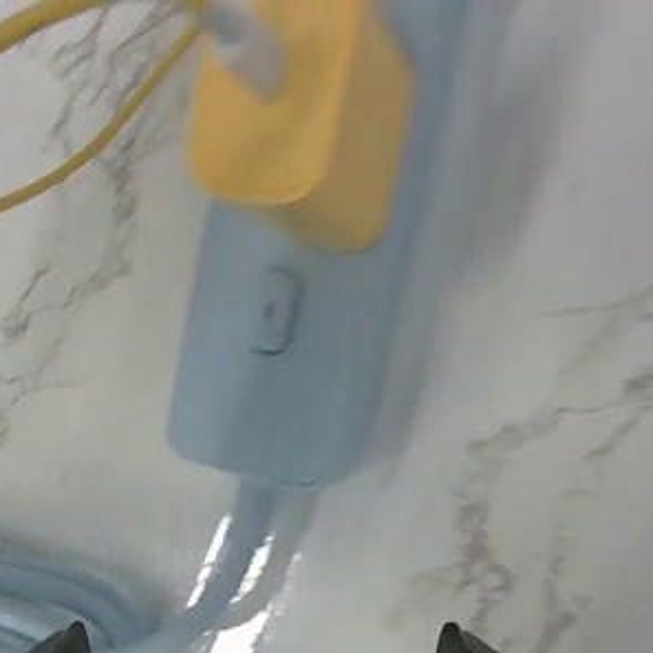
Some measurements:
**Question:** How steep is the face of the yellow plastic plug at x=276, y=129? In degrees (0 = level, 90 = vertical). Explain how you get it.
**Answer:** Normal (right, down, forward): x=-0.31, y=-0.13, z=-0.94
Up: x=-0.32, y=-0.13, z=-0.94
Result: 0 degrees.

